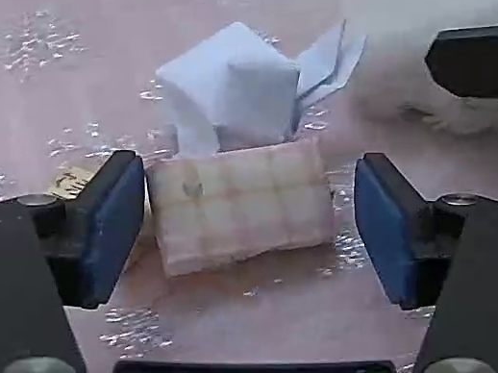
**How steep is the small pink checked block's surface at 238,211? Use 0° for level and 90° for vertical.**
50°.

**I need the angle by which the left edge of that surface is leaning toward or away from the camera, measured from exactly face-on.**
Toward the camera by 6°.

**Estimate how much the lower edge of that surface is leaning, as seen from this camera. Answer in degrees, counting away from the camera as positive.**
7

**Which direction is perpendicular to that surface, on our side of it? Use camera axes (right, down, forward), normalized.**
(0.13, 0.09, -0.99)

